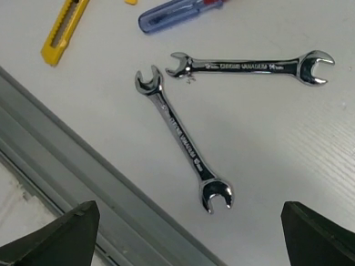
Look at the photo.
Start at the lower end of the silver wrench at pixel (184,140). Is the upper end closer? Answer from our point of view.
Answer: no
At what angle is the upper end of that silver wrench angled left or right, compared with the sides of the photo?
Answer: left by 30 deg
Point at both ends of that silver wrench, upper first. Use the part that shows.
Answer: (142,68) and (225,210)
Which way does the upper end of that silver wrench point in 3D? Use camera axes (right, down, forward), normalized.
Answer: (-0.49, -0.83, 0.27)
